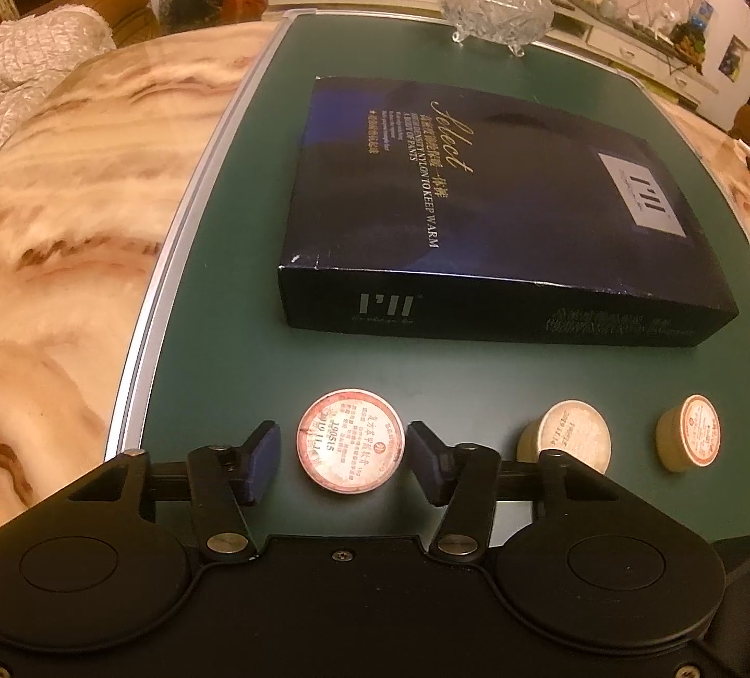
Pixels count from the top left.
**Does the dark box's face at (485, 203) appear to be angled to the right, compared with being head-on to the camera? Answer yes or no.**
Yes.

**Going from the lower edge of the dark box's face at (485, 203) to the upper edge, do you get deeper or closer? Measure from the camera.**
Deeper.

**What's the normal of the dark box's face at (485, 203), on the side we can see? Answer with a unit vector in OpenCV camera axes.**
(0.09, -0.43, -0.90)

